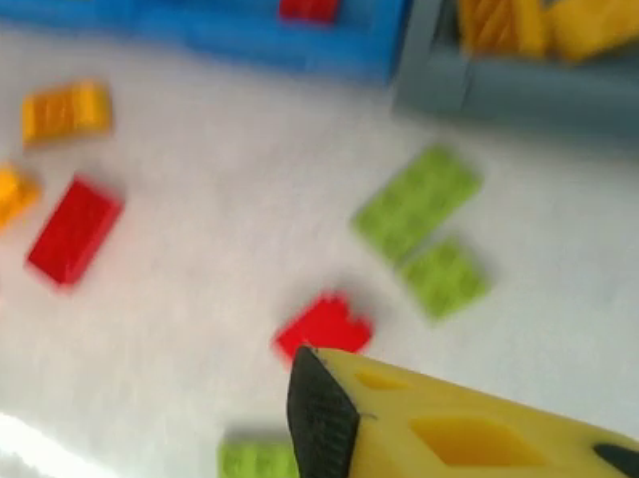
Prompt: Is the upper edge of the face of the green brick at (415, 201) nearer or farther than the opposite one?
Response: farther

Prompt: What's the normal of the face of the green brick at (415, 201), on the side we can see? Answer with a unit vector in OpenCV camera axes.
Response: (-0.08, -0.15, -0.99)

